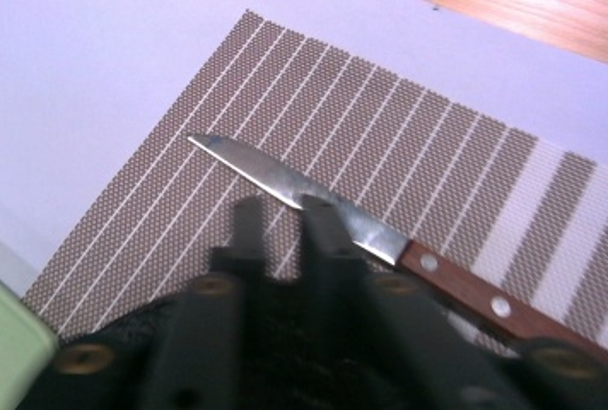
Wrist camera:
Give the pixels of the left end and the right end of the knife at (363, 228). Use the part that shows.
(194, 127) and (603, 370)
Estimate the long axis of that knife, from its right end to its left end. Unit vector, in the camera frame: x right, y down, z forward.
x=-0.82, y=-0.51, z=0.27
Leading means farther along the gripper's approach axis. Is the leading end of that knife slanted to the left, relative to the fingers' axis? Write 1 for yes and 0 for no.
1
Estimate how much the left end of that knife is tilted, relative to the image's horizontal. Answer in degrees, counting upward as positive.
31
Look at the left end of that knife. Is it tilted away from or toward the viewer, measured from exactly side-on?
Away
